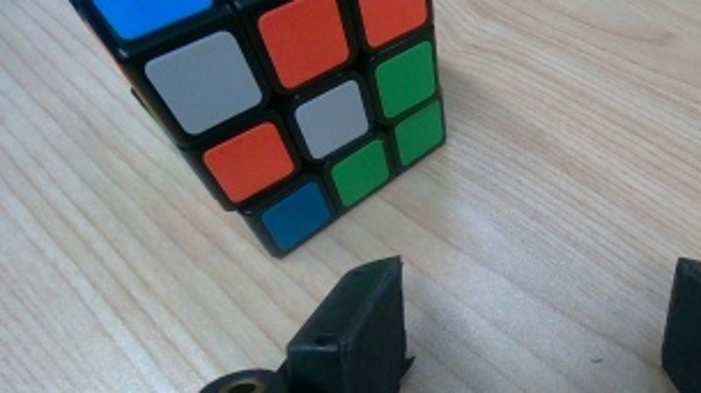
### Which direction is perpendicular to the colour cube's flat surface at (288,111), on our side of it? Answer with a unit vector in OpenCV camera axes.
[0.56, 0.47, -0.68]

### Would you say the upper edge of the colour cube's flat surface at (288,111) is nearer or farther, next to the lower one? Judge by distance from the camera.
nearer

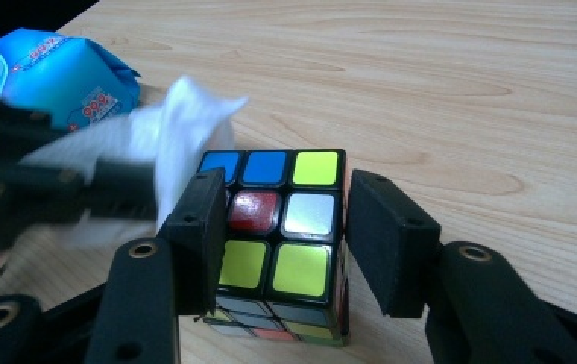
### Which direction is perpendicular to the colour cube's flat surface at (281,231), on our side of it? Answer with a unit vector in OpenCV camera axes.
[-0.17, -0.47, -0.87]

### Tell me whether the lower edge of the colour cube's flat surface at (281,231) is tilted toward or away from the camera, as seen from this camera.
toward the camera

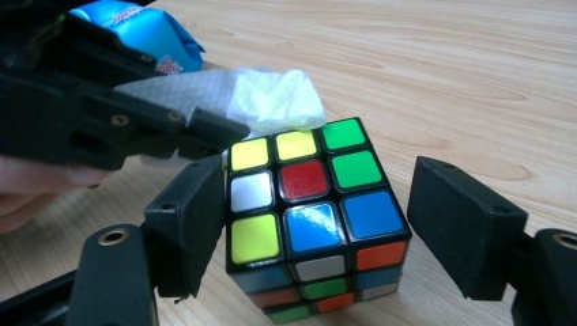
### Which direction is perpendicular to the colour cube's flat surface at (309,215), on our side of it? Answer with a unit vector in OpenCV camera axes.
[-0.15, -0.60, -0.79]

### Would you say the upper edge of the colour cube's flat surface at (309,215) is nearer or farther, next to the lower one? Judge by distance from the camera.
farther

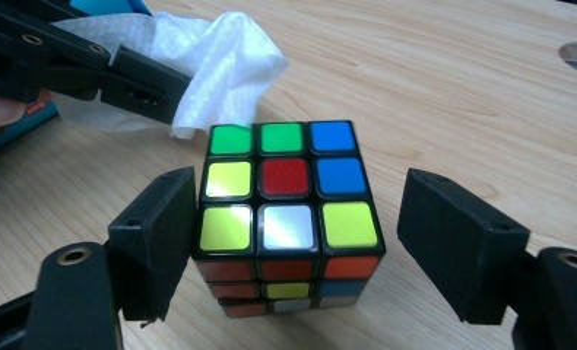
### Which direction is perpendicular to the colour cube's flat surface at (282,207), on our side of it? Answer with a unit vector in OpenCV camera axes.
[0.01, -0.57, -0.82]

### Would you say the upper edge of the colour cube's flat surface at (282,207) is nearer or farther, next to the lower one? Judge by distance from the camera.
farther

